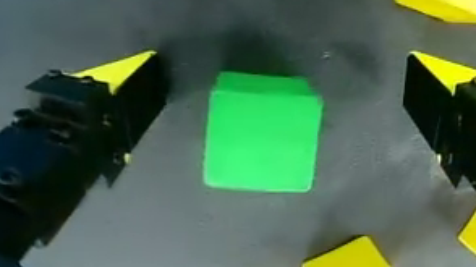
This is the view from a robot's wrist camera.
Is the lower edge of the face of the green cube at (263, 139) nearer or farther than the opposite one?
farther
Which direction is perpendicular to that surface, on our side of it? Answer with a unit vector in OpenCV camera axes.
x=-0.03, y=0.30, z=-0.95
